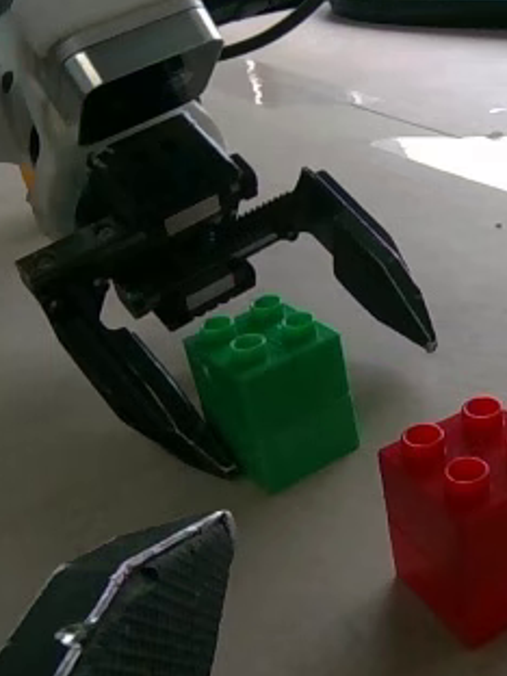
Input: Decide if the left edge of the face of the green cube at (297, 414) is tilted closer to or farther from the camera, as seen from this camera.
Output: Closer.
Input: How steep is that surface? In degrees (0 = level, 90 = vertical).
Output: 86°.
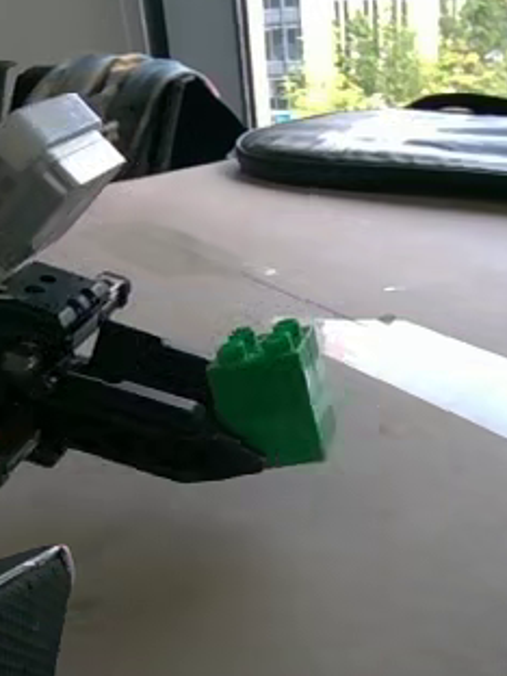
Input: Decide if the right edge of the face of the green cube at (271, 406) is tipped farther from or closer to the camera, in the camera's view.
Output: Closer.
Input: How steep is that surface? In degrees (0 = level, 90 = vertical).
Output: 84°.
